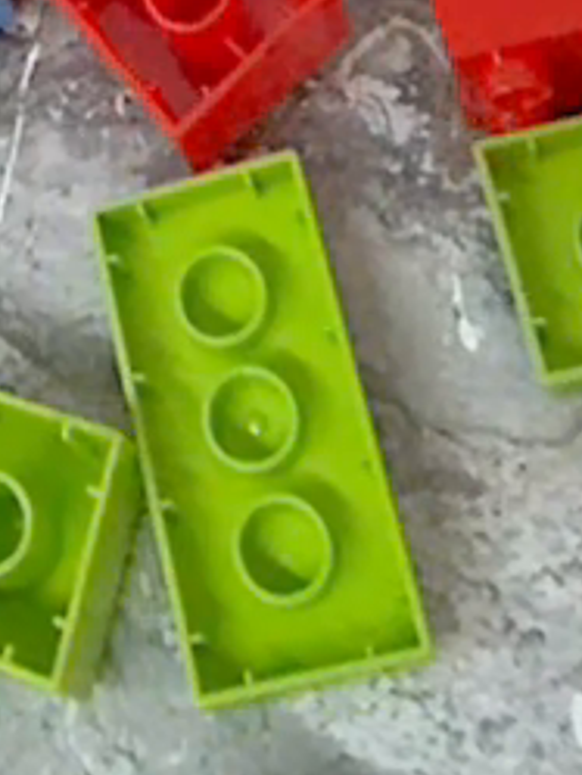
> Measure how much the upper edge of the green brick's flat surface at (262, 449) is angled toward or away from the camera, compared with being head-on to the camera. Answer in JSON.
{"direction": "away", "degrees": 8}
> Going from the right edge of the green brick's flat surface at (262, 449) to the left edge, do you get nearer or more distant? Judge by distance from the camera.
More distant.
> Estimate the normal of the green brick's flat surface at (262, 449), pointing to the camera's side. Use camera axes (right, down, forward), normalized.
(-0.14, -0.16, -0.98)
